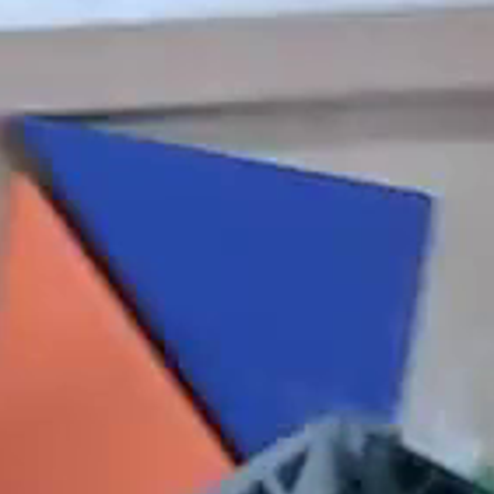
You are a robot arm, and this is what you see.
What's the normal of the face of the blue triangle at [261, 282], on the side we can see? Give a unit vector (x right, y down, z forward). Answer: (-0.07, -0.10, -0.99)
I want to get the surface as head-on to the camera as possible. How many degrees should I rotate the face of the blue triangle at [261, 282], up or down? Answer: Turn it down by 5°.
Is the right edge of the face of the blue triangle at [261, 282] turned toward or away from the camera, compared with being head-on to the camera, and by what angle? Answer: Toward the camera by 4°.
